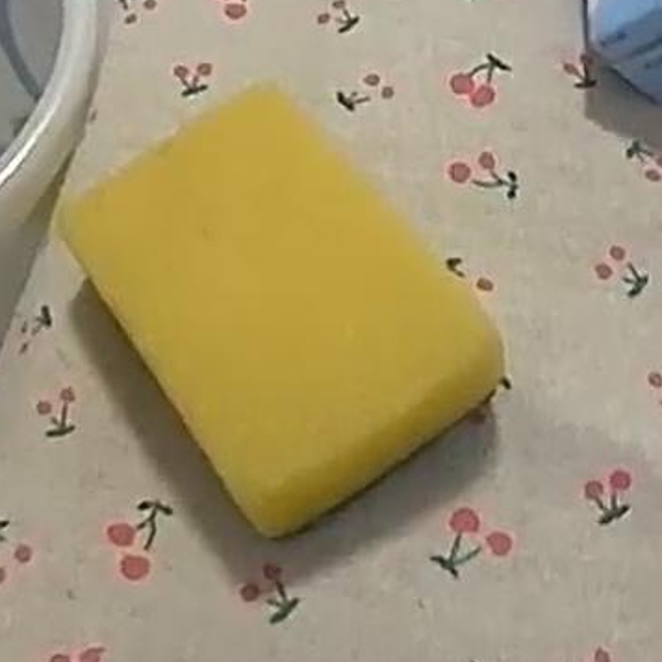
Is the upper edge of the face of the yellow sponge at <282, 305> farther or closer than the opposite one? farther
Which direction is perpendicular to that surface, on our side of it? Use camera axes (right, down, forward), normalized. [-0.08, -0.46, -0.88]
